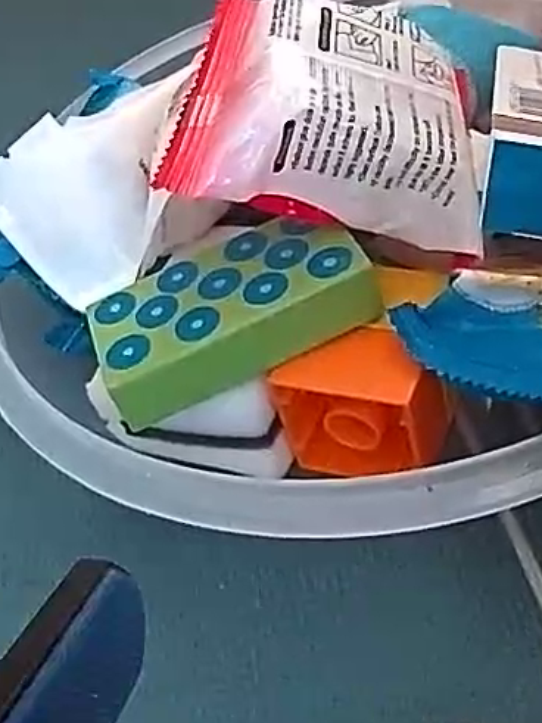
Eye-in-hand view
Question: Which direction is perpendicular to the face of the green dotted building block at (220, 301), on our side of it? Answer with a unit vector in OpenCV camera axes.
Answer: [-0.28, -0.65, -0.70]

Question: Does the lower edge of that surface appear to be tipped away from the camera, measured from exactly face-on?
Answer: No

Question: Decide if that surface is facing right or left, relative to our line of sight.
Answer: Left

